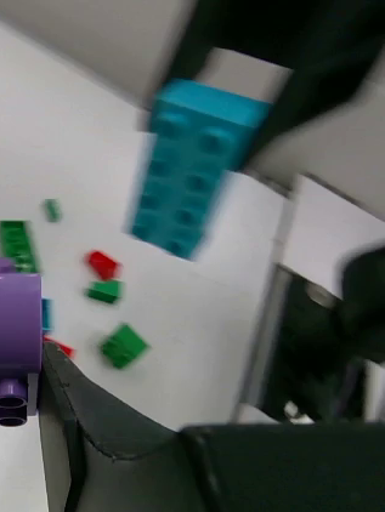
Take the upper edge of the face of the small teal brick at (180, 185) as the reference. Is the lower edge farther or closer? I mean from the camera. Farther.
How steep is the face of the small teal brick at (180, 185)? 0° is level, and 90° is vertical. 89°.
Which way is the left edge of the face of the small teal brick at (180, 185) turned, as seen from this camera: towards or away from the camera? Away from the camera.
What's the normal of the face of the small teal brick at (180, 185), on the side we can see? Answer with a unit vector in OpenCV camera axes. [-0.28, 0.61, -0.74]
